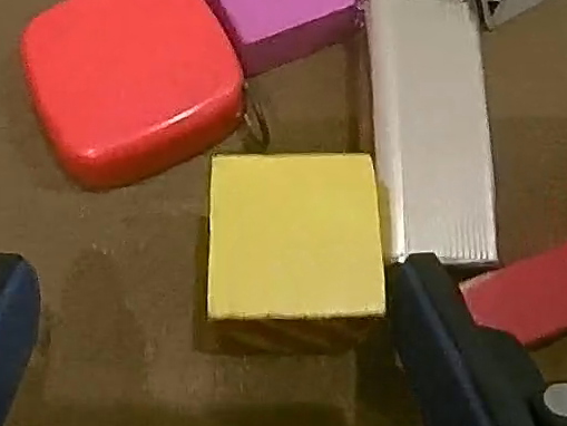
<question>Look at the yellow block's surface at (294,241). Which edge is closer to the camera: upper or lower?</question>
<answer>the lower edge</answer>
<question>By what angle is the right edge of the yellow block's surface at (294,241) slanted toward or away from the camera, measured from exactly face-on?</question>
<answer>5 degrees away from the camera</answer>
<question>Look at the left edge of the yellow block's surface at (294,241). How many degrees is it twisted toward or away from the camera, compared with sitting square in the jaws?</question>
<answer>2 degrees away from the camera</answer>
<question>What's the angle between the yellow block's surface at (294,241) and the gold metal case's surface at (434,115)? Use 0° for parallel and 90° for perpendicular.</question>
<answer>2 degrees</answer>
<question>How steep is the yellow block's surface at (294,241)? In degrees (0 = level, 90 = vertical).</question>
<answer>1 degree</answer>
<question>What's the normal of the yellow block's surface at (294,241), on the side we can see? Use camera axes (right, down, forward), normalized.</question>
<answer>[0.07, -0.34, -0.94]</answer>
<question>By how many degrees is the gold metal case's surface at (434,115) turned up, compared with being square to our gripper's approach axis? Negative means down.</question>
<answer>44</answer>
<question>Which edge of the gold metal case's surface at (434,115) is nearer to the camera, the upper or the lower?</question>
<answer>the lower edge</answer>
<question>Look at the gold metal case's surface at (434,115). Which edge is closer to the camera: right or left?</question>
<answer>the left edge</answer>
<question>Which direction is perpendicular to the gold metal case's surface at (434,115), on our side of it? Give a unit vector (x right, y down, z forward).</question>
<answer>[0.09, -0.31, -0.95]</answer>
